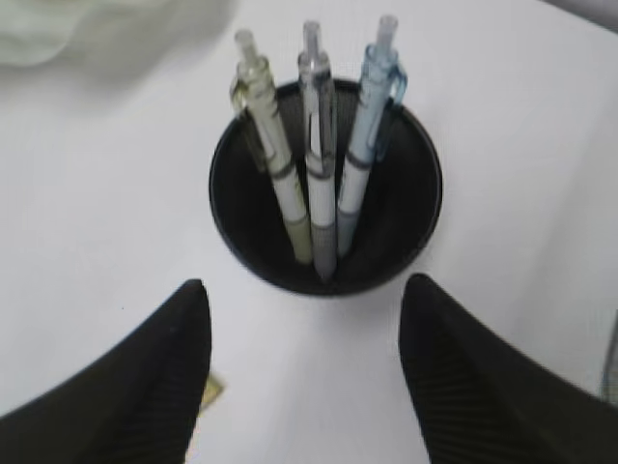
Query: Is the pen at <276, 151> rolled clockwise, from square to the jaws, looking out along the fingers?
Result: no
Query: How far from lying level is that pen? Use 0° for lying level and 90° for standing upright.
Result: 62°
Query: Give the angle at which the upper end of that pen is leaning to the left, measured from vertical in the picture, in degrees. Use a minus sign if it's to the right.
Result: 16
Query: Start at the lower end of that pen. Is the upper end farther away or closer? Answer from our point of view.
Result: closer
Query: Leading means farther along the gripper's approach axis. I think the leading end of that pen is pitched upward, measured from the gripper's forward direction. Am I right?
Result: no
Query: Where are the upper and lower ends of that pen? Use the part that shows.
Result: <241, 30> and <308, 263>
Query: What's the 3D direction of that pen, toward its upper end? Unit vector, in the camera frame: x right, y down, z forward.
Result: x=-0.14, y=-0.54, z=-0.83
